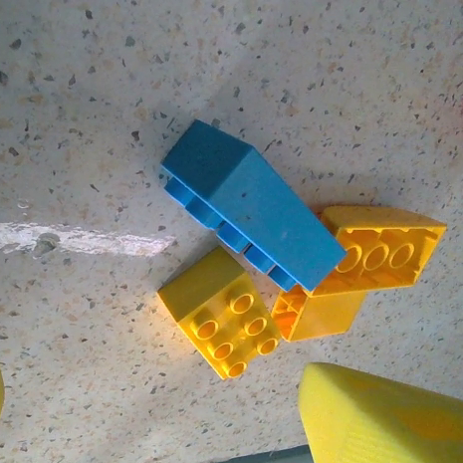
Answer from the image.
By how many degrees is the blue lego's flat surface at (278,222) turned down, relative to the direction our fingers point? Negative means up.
3

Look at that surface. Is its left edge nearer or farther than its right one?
Nearer

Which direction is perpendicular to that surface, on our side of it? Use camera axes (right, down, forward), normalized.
(0.51, 0.45, -0.73)

